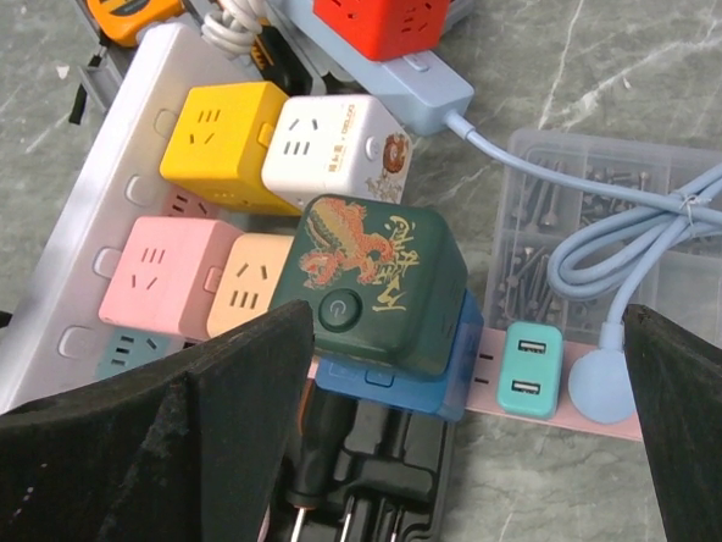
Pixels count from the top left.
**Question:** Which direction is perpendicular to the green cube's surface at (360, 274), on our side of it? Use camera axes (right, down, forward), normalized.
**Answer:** [-0.29, -0.21, -0.93]

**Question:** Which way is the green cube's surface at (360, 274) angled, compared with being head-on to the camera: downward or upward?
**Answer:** Up

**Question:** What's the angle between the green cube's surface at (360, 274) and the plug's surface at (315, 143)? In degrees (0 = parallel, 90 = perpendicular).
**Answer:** 13 deg

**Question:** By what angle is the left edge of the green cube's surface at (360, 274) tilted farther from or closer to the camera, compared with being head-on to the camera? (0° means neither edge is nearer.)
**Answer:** Farther by 17 deg

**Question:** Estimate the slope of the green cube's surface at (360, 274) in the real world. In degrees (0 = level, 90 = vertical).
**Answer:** 5 deg

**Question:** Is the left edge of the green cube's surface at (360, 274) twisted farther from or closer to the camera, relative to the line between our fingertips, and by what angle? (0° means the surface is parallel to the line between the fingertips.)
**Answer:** Farther by 4 deg

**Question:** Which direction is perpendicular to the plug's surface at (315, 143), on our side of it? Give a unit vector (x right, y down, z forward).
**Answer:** [-0.48, -0.29, -0.83]

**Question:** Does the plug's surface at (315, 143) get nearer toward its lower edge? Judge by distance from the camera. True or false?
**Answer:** True

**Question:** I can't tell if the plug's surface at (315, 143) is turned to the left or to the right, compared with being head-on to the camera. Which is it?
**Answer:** Left

